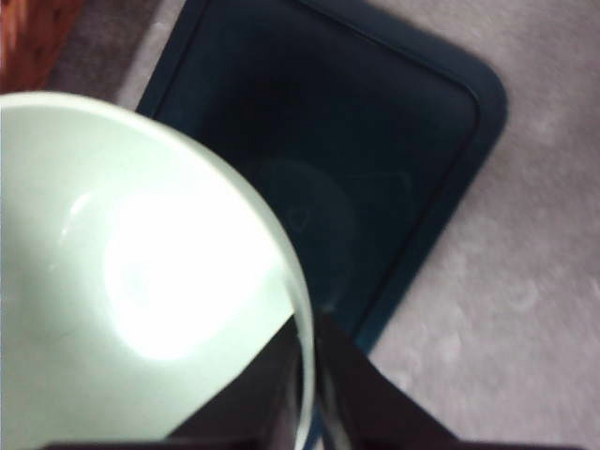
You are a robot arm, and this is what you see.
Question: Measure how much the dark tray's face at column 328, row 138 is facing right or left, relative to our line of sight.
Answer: 6 degrees left

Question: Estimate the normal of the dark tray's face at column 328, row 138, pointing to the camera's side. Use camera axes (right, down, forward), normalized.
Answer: (-0.17, 0.09, -0.98)

